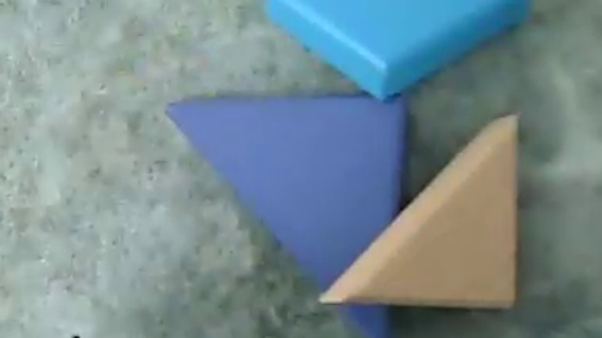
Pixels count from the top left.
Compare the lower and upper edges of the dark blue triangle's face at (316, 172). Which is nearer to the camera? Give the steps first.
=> Normal (right, down, forward): x=-0.09, y=-0.19, z=-0.98
Result: Lower
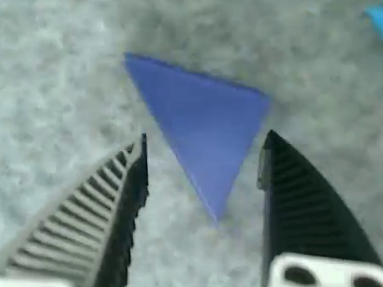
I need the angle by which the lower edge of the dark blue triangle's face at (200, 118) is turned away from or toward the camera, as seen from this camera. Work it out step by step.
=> Normal (right, down, forward): x=0.04, y=0.32, z=-0.95
Result: Away by 15 deg
